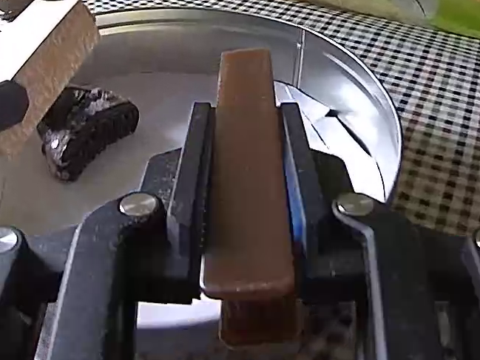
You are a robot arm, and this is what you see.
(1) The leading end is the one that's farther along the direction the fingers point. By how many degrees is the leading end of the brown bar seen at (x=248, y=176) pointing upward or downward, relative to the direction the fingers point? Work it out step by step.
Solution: Ends: upper (x=248, y=49); lower (x=247, y=301)
Axis, lower to upper (right, down, forward): [0.02, -0.77, 0.64]
Fingers: [0.00, -0.61, 0.79]
Result: Upward by 12°.
